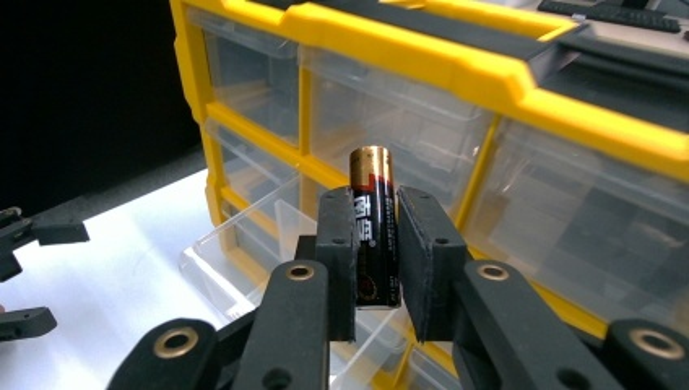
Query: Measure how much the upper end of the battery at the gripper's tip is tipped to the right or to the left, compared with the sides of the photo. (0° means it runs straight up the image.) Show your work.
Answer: Ends: upper (x=371, y=146); lower (x=381, y=308)
Result: 3° left.
